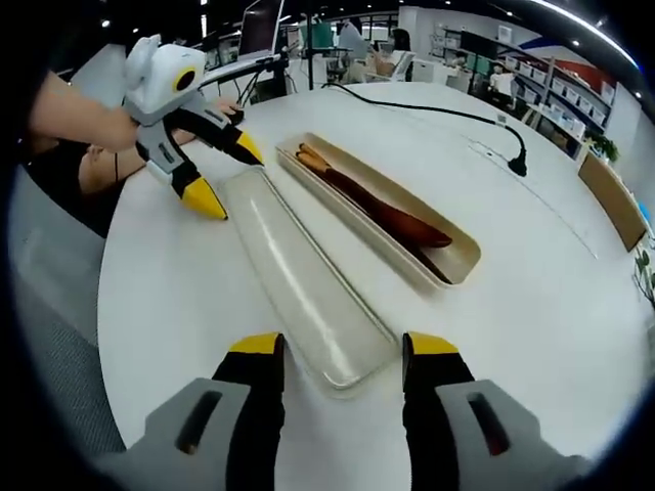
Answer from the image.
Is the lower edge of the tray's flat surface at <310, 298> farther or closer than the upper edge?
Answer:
Closer
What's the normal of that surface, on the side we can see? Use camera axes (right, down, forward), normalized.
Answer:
[-0.07, -0.59, -0.80]
